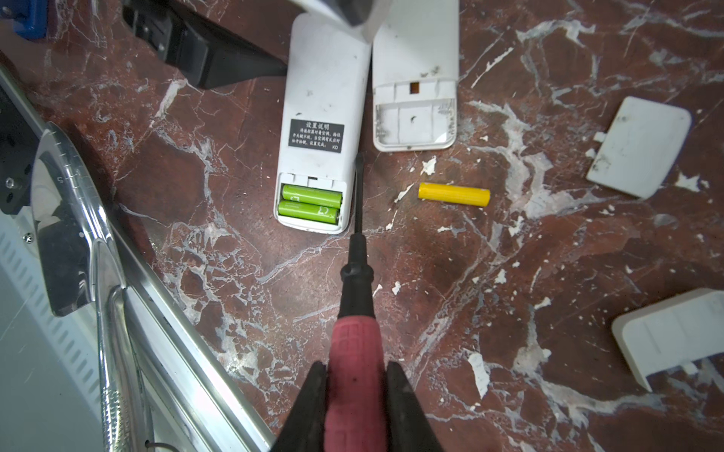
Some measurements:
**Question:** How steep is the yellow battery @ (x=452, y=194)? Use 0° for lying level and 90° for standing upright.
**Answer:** 3°.

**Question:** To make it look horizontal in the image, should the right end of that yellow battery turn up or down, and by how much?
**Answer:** Turn it up by 8°.

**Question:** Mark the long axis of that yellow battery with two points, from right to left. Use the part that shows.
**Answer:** (x=489, y=199) and (x=418, y=189)

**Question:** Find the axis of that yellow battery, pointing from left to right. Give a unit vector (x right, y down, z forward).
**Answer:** [0.96, 0.16, -0.22]

